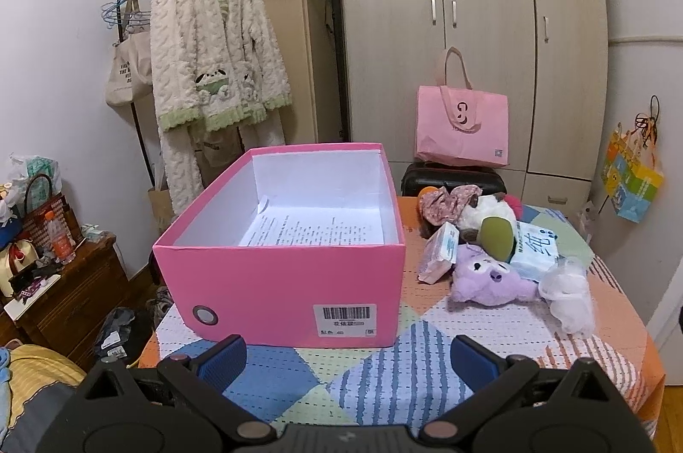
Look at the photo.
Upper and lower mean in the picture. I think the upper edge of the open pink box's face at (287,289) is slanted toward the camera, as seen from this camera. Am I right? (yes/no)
yes
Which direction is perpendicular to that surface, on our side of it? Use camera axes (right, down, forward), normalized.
(-0.07, 0.49, -0.87)
